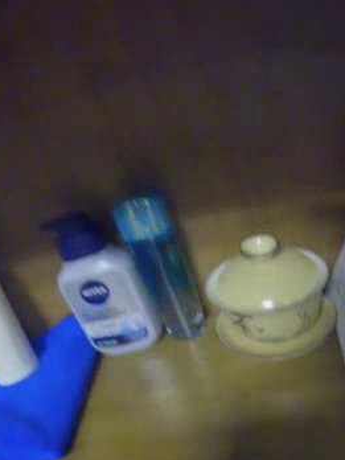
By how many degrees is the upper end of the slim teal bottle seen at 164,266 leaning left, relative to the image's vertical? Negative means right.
23
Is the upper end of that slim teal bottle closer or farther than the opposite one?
closer
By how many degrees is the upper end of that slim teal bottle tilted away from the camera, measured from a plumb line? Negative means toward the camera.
-3
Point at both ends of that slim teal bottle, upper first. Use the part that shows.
134,196 and 193,337
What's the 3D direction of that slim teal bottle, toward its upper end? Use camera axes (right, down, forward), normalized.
[-0.28, -0.87, -0.41]
